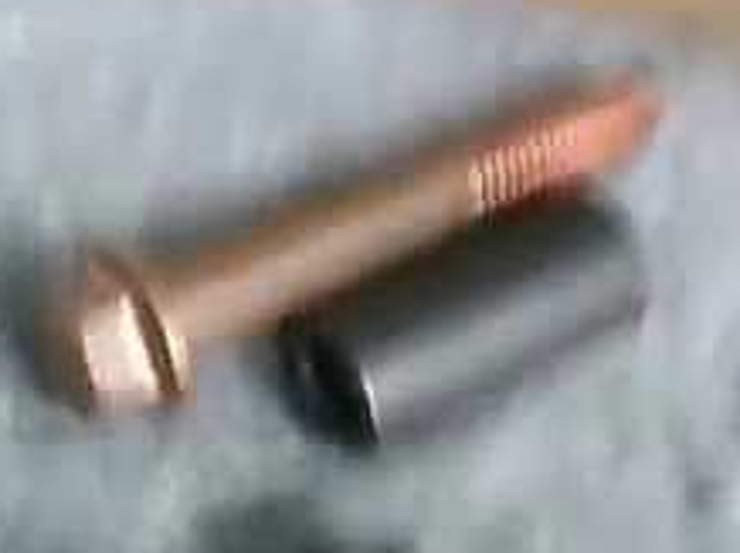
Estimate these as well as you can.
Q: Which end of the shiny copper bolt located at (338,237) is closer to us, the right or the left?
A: The left end.
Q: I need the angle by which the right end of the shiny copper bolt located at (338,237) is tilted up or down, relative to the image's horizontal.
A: 25° up.
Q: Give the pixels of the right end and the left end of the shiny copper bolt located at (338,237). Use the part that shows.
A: (658,91) and (52,368)
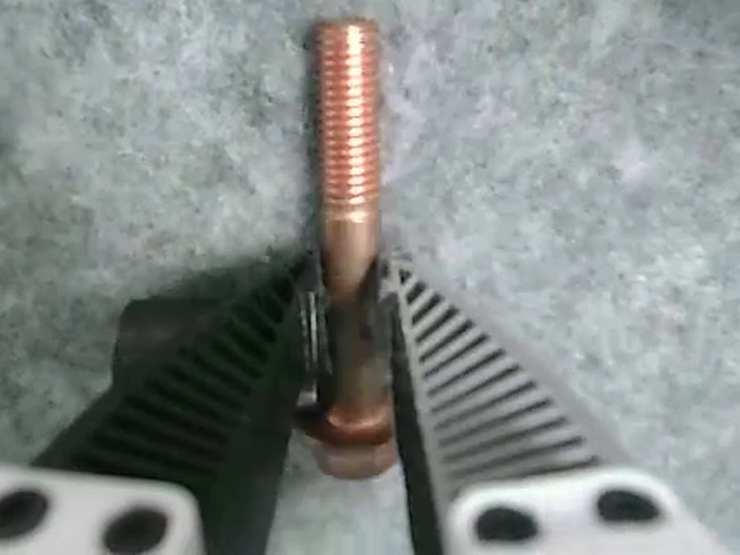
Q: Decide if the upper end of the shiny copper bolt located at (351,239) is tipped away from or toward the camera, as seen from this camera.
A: Toward the camera.
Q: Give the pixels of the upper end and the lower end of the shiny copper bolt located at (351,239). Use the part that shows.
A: (344,19) and (358,477)
